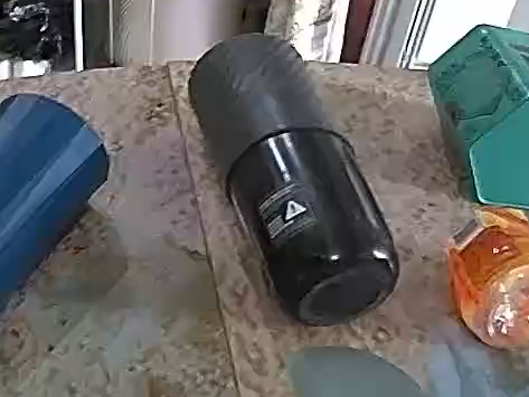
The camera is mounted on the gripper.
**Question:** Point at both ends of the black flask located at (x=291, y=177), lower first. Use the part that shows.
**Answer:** (x=347, y=320) and (x=230, y=38)

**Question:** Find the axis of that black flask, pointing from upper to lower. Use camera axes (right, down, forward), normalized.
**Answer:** [0.28, 0.76, -0.59]

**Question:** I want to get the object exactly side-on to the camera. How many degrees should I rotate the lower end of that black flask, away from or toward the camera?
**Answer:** Turn it 39 degrees away from the camera.

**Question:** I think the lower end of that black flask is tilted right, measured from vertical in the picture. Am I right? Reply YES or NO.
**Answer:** YES

